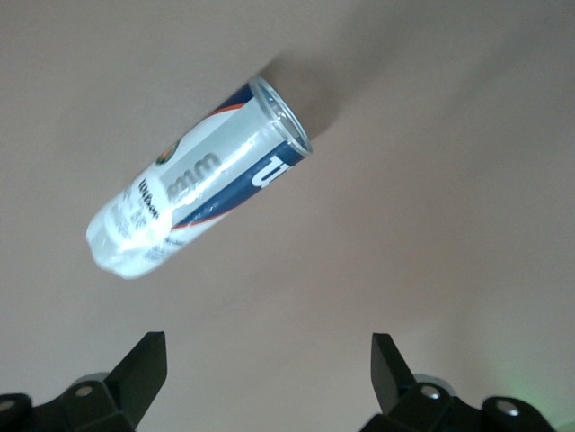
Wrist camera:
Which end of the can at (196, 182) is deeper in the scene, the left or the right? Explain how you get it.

Ends: right (287, 105); left (99, 266)
Axis, left to right (right, down, forward): x=0.77, y=-0.56, z=-0.30
Result: the left end

